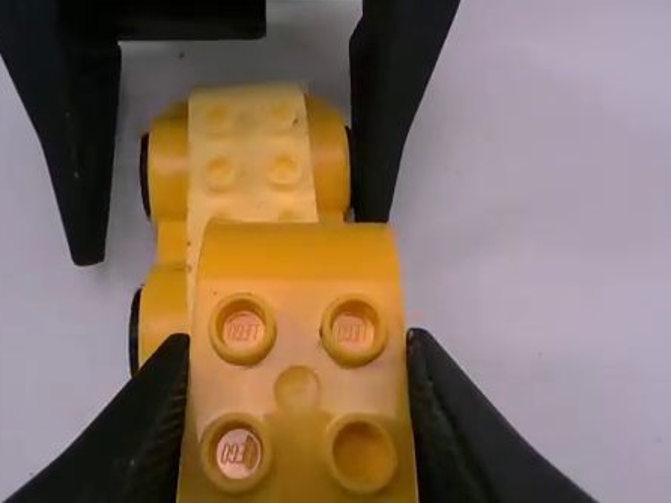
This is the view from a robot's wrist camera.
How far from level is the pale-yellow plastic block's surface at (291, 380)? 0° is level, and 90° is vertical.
4 degrees
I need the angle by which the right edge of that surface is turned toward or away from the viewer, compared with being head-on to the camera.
Away by 1 degree
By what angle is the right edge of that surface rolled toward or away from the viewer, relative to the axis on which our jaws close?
Away by 2 degrees
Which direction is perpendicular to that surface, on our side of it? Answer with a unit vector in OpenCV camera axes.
[0.09, -0.33, -0.94]
